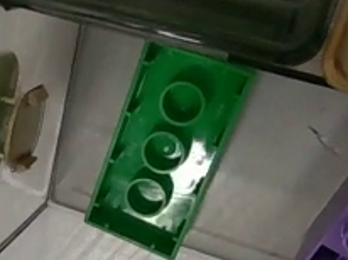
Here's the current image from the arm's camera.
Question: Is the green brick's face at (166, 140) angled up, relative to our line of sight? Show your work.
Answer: Normal (right, down, forward): x=-0.23, y=0.31, z=-0.92
Result: no

